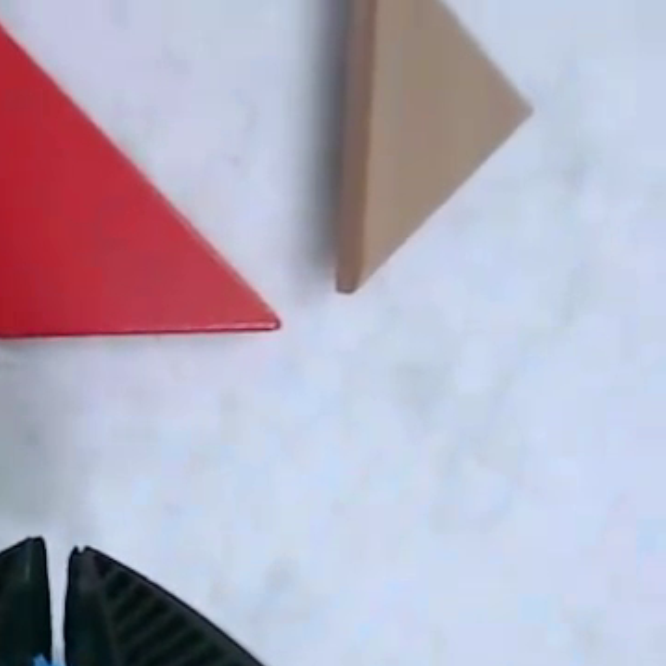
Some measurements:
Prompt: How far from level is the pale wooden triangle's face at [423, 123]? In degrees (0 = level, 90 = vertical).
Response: 2°

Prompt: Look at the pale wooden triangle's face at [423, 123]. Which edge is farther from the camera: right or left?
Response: the right edge

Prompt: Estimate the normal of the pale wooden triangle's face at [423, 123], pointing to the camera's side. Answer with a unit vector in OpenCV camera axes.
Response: (0.35, 0.10, -0.93)

